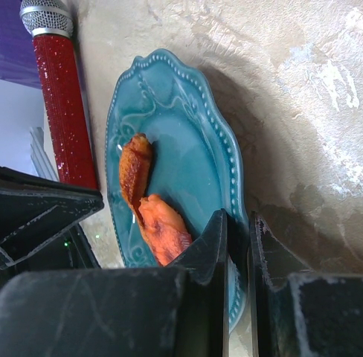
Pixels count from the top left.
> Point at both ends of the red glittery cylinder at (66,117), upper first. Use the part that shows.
(51,34) and (78,191)
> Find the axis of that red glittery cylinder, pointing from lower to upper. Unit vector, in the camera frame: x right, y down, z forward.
[-0.14, -0.99, -0.05]
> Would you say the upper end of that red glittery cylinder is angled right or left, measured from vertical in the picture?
Left
